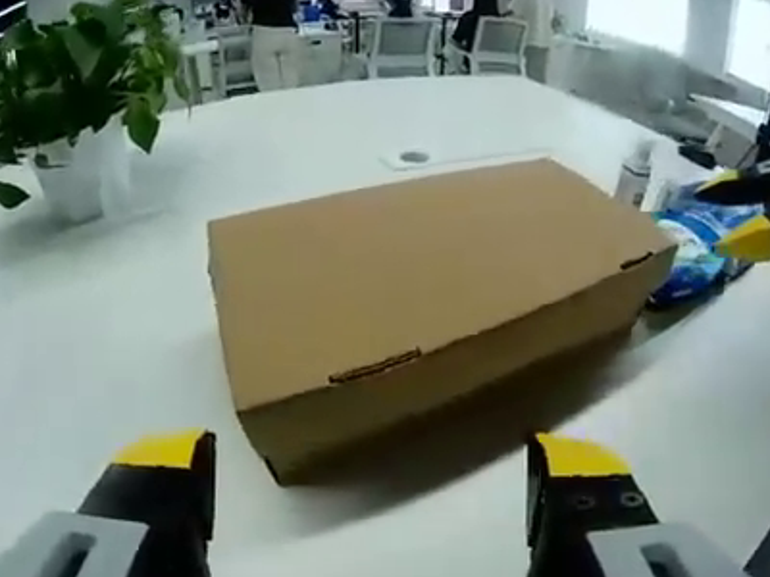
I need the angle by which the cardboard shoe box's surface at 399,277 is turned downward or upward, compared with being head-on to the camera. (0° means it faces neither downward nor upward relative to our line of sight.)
50 degrees up.

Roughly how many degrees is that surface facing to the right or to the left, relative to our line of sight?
2 degrees right.

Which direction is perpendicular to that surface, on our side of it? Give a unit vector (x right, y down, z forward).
(0.00, -0.75, -0.66)

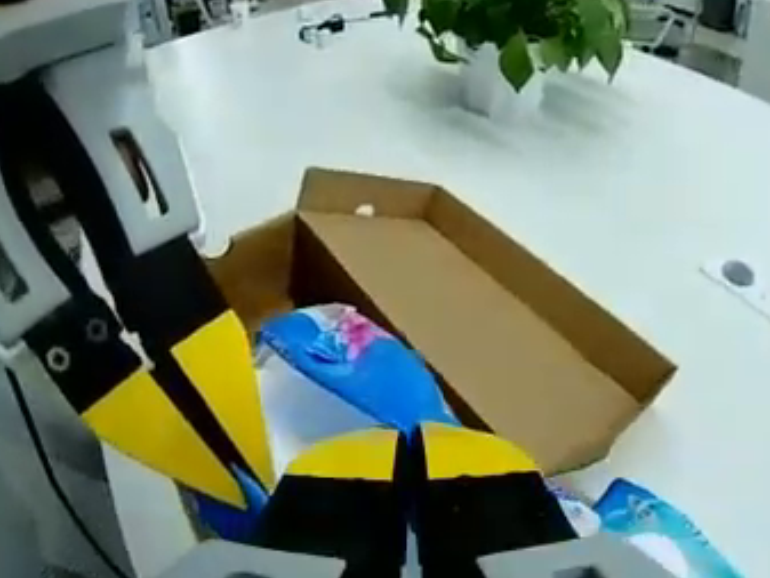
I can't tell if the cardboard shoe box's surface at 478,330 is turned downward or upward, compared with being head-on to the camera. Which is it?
Up.

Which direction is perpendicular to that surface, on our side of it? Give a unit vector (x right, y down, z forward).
(0.35, -0.82, -0.46)

